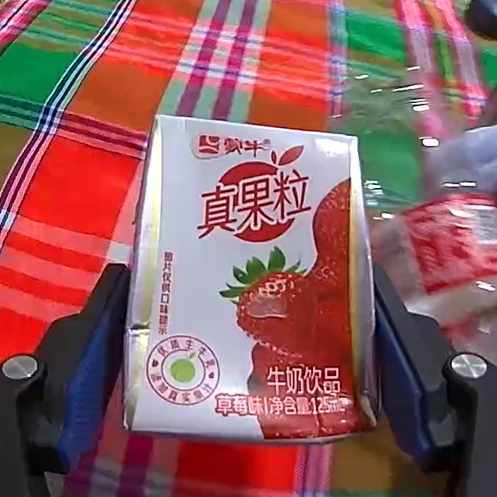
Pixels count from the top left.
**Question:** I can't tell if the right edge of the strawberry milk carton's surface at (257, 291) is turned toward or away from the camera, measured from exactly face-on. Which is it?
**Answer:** away

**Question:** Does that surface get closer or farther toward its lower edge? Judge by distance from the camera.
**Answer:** closer

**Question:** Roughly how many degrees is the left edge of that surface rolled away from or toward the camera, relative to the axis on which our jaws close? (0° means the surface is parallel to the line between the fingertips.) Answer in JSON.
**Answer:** {"direction": "toward", "degrees": 7}

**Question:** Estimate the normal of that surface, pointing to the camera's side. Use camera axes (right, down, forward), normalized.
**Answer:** [0.13, -0.26, -0.96]

